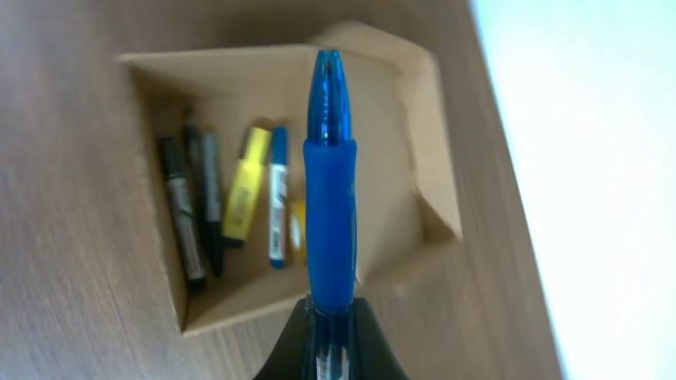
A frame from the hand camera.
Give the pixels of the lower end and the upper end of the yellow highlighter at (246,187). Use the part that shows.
(230,246) and (261,128)

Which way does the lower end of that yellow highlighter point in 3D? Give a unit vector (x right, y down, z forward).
x=-0.24, y=0.97, z=-0.07

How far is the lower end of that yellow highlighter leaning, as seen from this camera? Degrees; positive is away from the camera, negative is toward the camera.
-1

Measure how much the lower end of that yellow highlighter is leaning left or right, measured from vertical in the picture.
15° left

